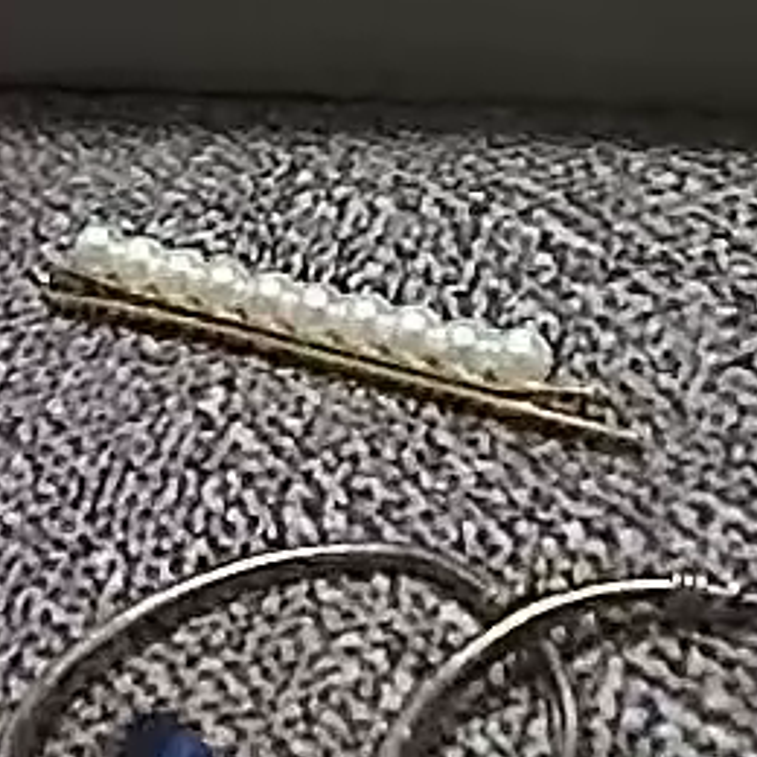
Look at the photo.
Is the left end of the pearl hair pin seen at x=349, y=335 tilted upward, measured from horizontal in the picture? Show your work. Ends: left x=48, y=257; right x=652, y=411
Result: Yes
